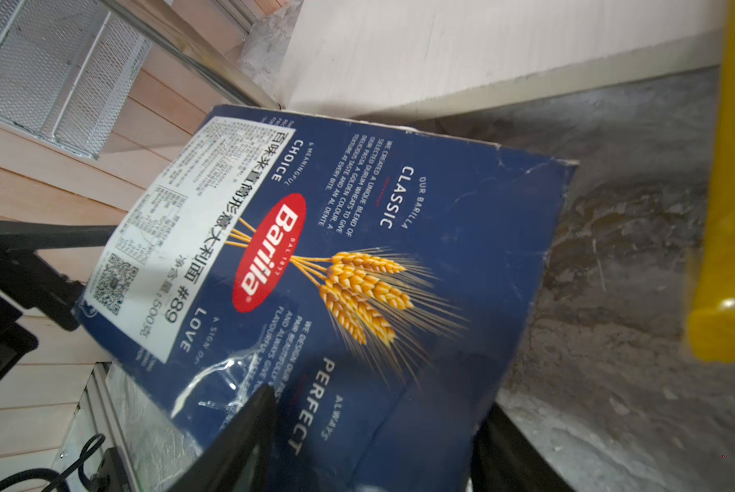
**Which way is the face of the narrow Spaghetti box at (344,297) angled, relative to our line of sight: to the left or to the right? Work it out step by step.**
Normal (right, down, forward): (-0.24, -0.39, -0.89)
Result: To the left.

